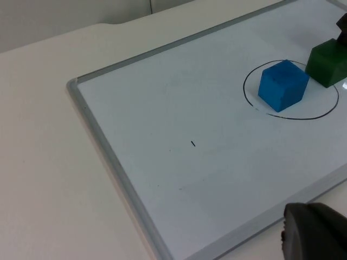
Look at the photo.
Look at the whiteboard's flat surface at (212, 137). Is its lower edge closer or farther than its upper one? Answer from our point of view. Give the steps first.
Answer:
Normal (right, down, forward): x=-0.06, y=-0.66, z=-0.74
Result: Closer
